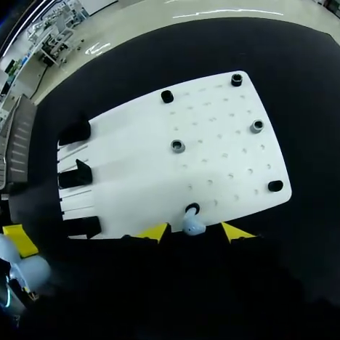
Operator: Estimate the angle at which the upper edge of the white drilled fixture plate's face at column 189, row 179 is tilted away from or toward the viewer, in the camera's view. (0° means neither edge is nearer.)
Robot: 4 degrees away
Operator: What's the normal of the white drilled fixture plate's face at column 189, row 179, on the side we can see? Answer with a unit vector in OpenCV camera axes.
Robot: x=-0.26, y=-0.12, z=-0.96
